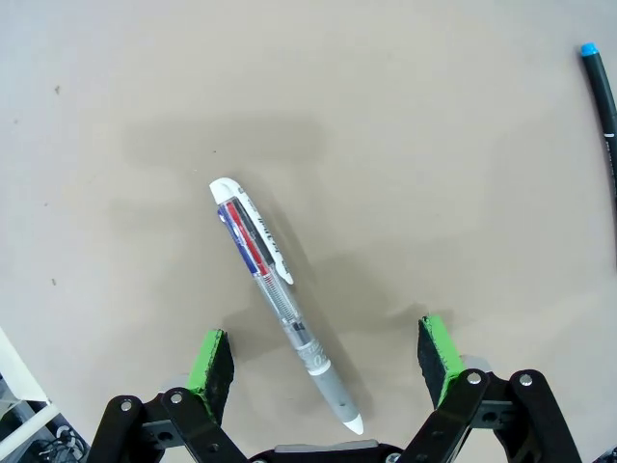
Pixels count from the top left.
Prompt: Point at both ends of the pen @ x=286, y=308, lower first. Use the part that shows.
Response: x=358, y=435 and x=220, y=177

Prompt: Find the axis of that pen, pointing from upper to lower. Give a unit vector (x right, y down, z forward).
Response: [0.41, 0.88, 0.22]

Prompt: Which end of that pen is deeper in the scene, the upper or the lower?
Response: Lower

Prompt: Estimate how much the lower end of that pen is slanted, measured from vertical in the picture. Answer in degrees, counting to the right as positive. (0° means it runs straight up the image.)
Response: 28

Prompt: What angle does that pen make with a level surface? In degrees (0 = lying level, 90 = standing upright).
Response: 0°

